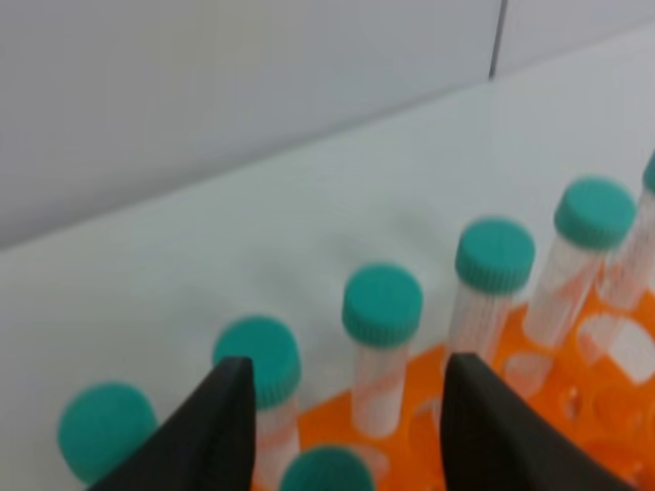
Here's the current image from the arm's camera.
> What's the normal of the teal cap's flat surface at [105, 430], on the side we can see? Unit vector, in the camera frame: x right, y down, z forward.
[0.01, -0.67, -0.74]
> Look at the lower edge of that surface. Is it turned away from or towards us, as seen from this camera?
Towards.
